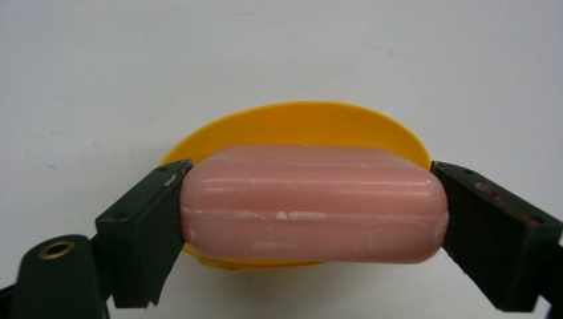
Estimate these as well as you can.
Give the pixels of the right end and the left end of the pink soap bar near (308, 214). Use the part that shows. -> (447, 214) and (179, 214)
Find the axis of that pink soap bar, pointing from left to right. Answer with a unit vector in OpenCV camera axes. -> x=1.00, y=0.00, z=-0.01
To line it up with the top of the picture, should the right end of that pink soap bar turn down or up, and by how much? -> 0°.
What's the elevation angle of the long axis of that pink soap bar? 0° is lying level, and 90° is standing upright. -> 5°.
